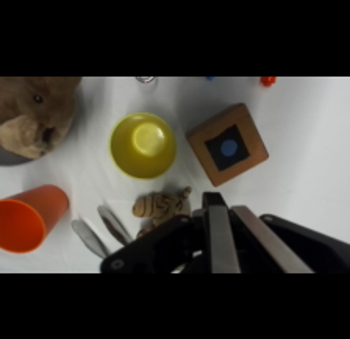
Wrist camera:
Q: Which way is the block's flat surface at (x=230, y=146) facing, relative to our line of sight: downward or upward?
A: Down.
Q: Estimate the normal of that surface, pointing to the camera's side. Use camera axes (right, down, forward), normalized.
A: x=0.01, y=0.26, z=-0.96
